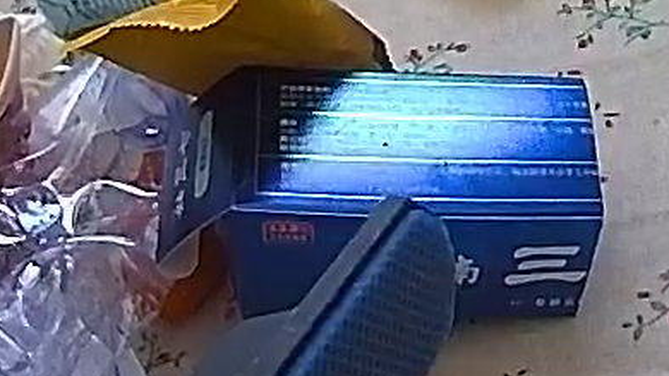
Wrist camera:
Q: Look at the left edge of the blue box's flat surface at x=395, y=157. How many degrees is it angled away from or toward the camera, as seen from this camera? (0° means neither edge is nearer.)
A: 5° toward
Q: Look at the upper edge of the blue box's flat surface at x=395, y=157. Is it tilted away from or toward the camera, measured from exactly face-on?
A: Away
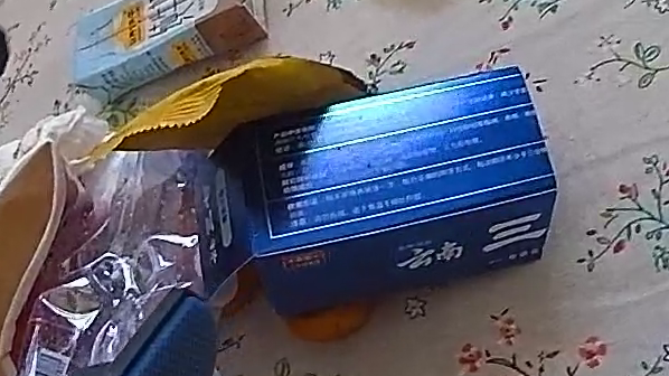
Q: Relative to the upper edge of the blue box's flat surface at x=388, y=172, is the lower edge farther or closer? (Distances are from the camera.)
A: Closer
